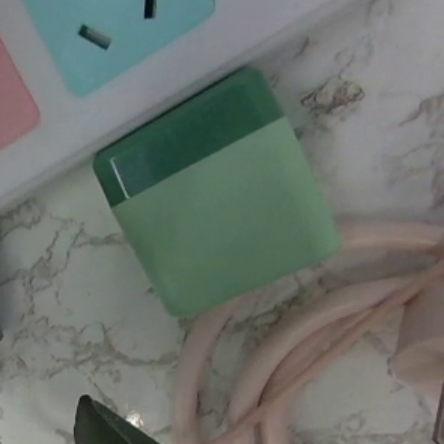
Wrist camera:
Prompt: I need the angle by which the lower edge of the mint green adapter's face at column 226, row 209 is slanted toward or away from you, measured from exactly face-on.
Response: away from me by 7°

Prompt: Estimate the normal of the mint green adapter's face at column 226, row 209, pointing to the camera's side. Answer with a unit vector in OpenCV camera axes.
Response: x=0.05, y=0.15, z=-0.99

